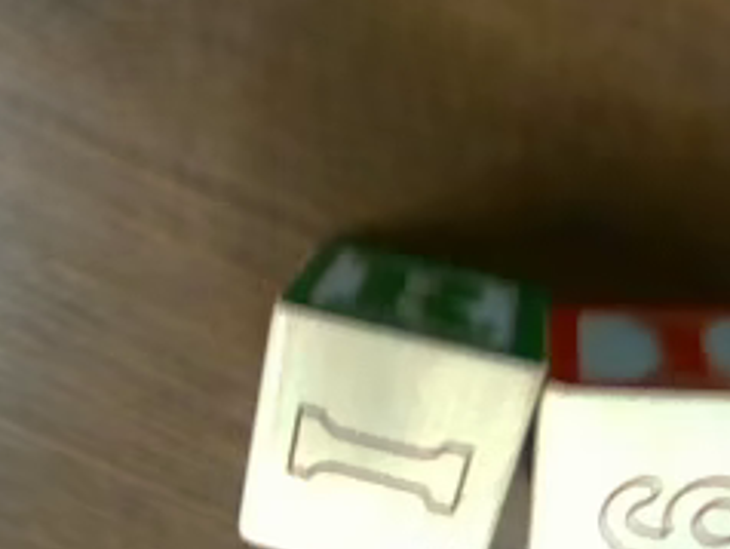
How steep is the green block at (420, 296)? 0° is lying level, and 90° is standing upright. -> 10°.
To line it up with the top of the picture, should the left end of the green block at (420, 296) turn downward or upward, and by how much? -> Turn it 15° downward.
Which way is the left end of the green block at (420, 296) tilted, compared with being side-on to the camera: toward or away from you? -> Away from me.
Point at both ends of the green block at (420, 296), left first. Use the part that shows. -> (293, 263) and (549, 331)
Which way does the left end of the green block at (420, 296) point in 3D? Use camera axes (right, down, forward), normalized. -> [-0.93, -0.24, 0.27]
